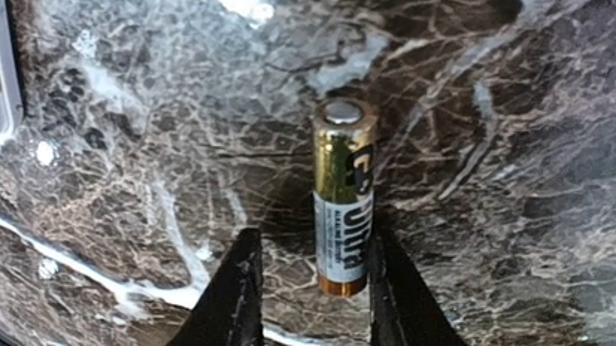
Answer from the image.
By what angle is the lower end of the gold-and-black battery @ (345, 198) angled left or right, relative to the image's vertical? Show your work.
Ends: lower (340, 296); upper (348, 100)
Result: Left by 2°
